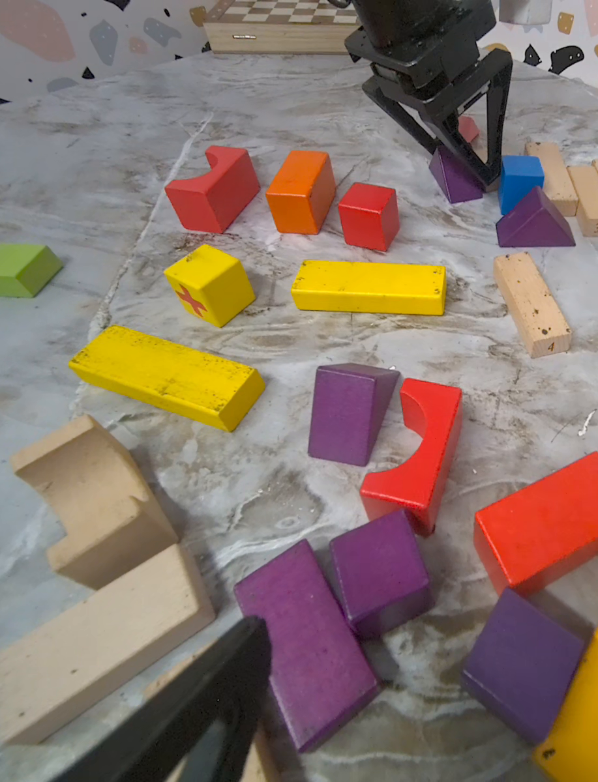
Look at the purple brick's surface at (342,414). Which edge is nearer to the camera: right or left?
right
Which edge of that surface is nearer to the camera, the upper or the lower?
upper
